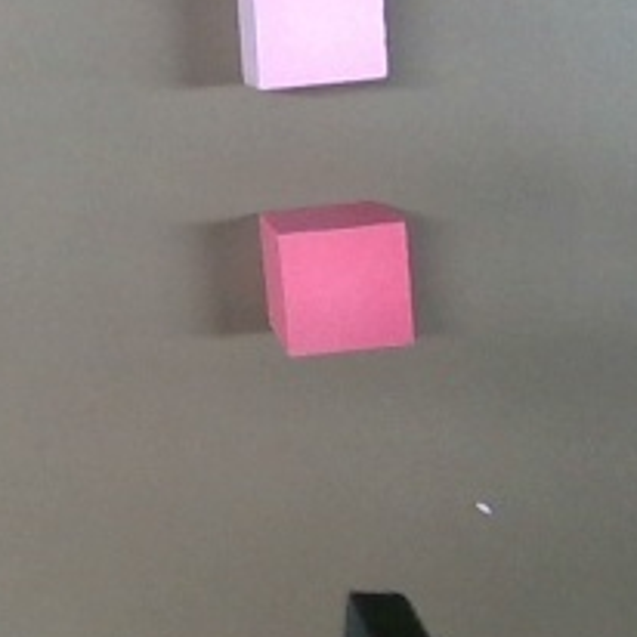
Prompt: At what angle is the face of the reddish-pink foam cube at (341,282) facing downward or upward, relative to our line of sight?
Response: 13 degrees downward

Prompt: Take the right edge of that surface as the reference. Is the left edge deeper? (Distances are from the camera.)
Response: no

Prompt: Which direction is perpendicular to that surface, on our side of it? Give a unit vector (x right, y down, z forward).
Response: (0.19, 0.24, -0.95)

